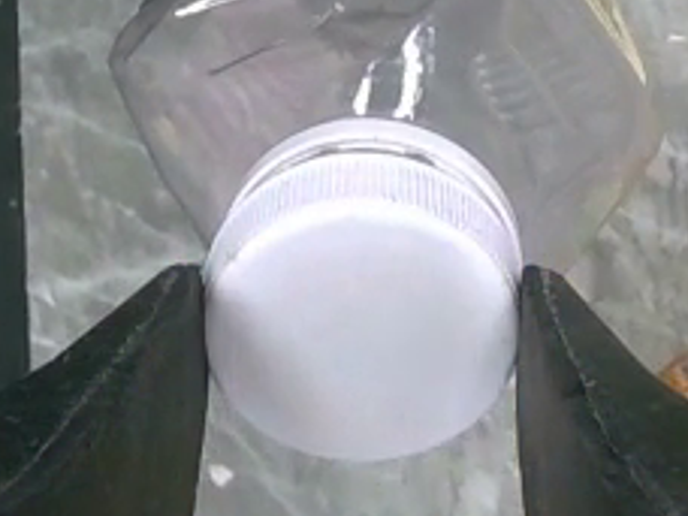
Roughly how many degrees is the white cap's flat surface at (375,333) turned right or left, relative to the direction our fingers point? 0°
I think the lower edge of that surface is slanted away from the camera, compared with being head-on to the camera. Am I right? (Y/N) Y
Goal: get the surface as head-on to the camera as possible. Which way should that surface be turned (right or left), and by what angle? turn it right by 2°
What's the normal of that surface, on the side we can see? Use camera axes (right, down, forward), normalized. [-0.05, 0.49, -0.87]
